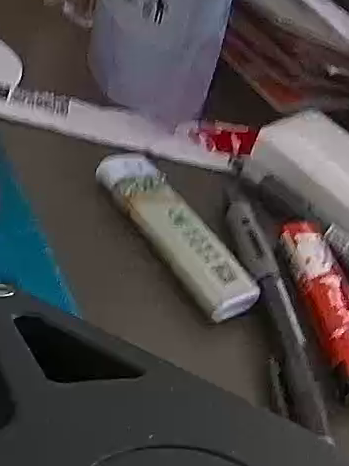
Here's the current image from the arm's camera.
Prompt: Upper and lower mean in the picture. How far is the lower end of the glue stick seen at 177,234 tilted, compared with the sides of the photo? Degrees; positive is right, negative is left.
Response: 38

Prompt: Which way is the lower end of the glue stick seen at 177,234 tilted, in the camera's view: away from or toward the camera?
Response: Toward

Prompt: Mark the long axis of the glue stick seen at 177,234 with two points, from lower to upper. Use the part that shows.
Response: 240,319 and 109,152

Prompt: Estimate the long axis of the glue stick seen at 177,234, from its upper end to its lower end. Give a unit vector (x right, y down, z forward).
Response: x=0.56, y=0.63, z=-0.54

